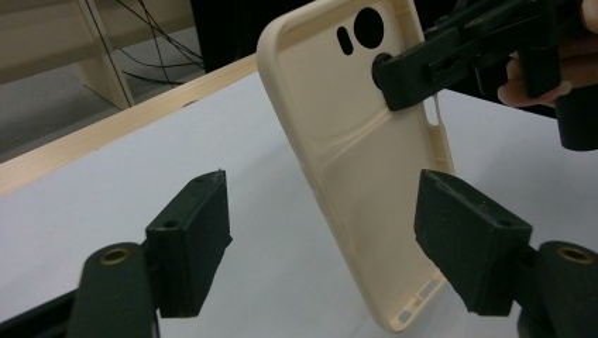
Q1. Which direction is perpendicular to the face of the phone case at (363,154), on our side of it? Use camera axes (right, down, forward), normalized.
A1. (0.52, 0.12, -0.84)

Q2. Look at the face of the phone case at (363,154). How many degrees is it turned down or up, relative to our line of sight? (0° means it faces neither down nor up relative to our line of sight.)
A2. Down by 7 degrees

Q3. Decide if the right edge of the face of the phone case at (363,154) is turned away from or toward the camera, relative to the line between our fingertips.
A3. Away from the camera

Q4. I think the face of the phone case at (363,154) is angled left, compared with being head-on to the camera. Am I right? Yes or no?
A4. No

